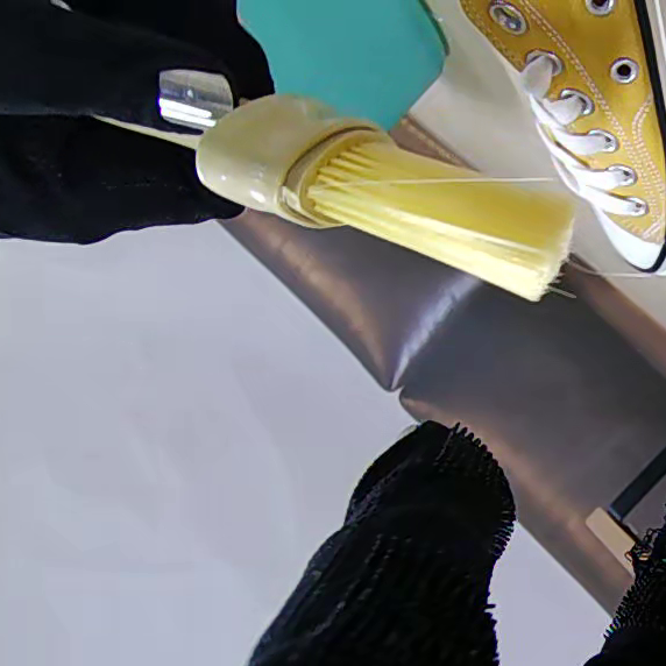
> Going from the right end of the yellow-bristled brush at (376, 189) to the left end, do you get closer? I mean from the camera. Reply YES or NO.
NO
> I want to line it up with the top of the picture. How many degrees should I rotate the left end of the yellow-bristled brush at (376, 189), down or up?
turn it 20° down
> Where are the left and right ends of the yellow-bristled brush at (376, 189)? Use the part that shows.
(120, 98) and (566, 257)
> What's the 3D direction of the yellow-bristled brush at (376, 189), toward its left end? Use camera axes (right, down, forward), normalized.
x=-0.91, y=-0.28, z=0.30
